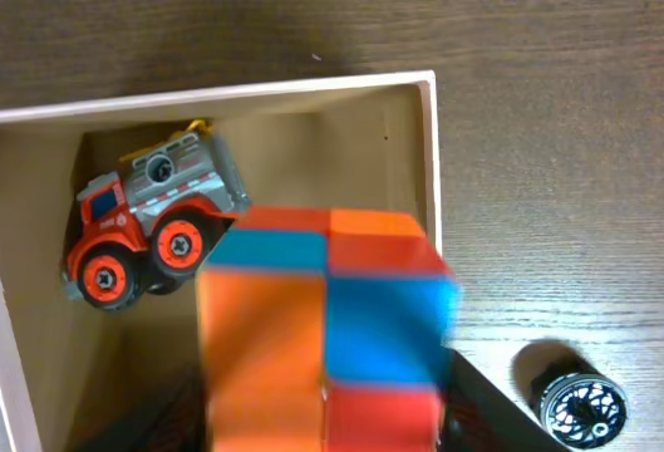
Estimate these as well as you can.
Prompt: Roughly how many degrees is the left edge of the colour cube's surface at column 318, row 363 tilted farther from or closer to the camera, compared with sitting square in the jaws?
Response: farther from the camera by 1 degree

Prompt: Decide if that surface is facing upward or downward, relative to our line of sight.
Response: downward

